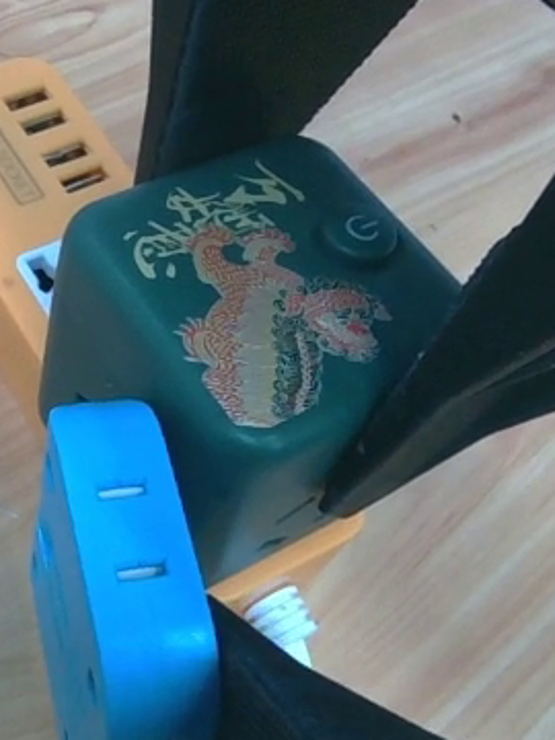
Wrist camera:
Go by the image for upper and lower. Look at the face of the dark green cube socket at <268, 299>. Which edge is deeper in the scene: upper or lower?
Upper.

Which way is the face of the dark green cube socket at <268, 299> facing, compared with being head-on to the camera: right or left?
Right.

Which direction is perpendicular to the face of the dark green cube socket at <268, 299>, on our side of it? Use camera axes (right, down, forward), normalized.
(0.30, -0.59, -0.75)

